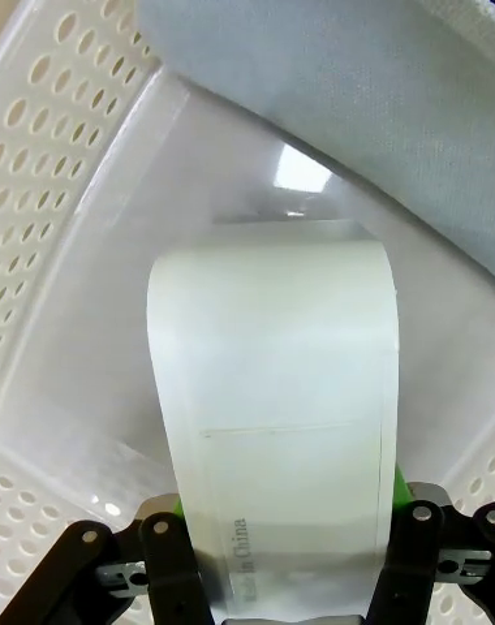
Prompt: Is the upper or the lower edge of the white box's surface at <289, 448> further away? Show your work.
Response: Normal (right, down, forward): [-0.02, 0.26, -0.97]
Result: The lower edge

